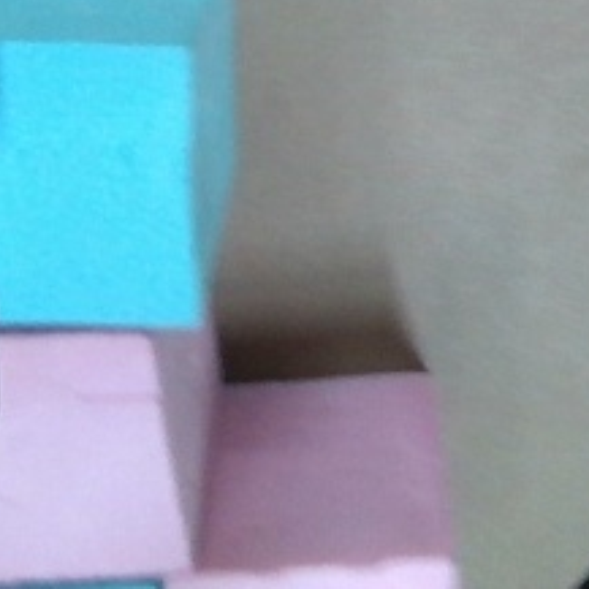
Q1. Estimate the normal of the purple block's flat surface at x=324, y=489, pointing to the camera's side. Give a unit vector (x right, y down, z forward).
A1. [-0.09, -0.83, -0.55]

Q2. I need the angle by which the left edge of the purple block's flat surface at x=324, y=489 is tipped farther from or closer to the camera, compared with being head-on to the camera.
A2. Farther from the camera by 7 degrees.

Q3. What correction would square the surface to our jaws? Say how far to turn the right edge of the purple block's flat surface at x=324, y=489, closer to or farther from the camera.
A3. Turn it farther from the camera by 2 degrees.

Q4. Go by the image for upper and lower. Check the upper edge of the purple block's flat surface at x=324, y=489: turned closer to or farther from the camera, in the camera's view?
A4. Farther from the camera.

